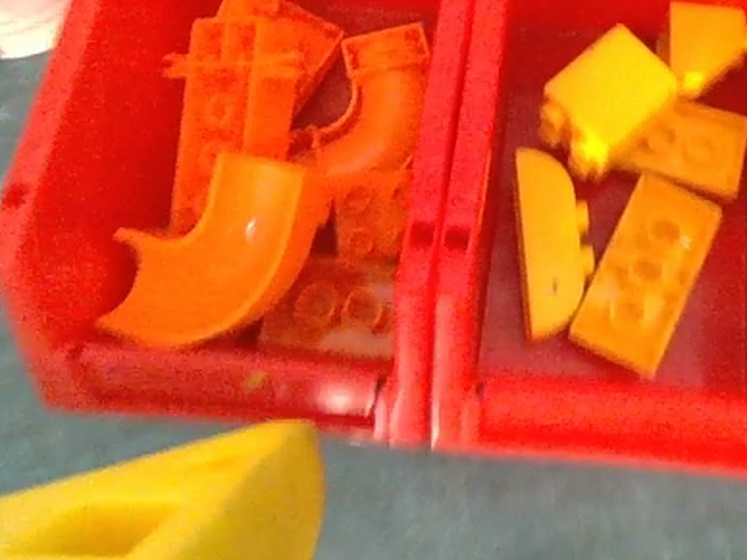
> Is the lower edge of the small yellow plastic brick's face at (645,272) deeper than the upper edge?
No.
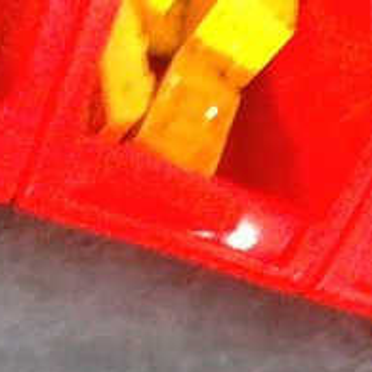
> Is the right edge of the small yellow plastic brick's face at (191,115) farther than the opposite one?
Yes.
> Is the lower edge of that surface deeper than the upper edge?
No.
